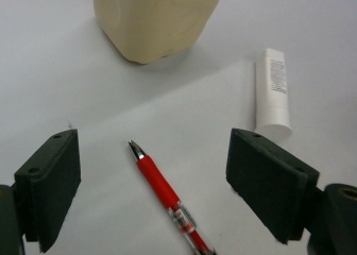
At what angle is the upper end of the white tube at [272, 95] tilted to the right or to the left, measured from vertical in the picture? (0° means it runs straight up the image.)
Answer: 2 degrees to the left
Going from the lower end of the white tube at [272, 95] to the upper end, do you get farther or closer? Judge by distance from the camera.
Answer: farther
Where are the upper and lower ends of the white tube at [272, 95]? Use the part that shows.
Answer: [270, 48] and [274, 140]
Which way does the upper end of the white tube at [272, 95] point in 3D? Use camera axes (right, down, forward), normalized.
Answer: x=0.16, y=-0.85, z=0.51
